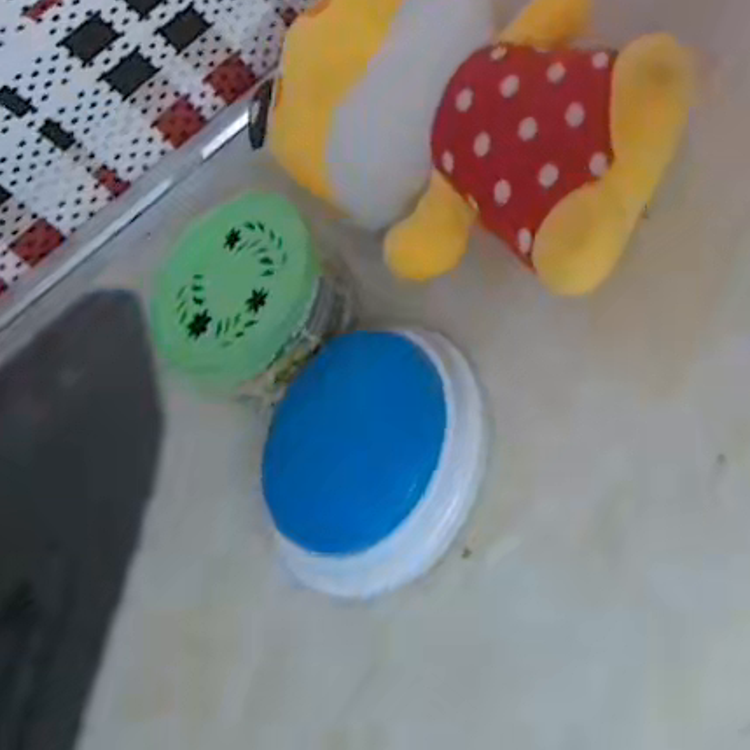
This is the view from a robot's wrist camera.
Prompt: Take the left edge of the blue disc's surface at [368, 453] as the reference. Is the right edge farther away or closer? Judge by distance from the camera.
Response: Closer.

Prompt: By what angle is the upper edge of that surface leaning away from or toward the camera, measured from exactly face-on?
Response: 13 deg away from the camera.

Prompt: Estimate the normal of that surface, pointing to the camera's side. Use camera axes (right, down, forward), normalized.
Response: (-0.37, -0.26, -0.89)

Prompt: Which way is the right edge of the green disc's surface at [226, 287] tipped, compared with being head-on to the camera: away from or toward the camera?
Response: Toward the camera.

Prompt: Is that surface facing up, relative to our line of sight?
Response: Yes.

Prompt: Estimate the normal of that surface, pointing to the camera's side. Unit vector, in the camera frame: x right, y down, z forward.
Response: (-0.45, -0.29, -0.85)

